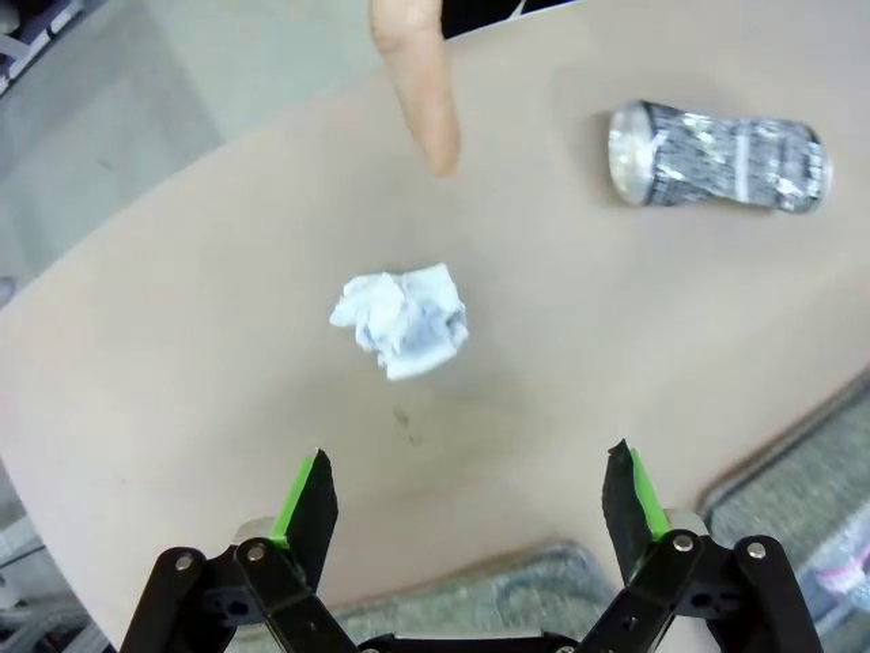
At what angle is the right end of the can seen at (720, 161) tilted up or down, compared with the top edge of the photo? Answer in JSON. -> {"direction": "down", "degrees": 5}
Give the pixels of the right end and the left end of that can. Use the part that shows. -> (829, 173) and (608, 156)
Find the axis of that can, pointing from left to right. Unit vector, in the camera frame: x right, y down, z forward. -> x=1.00, y=-0.06, z=-0.05
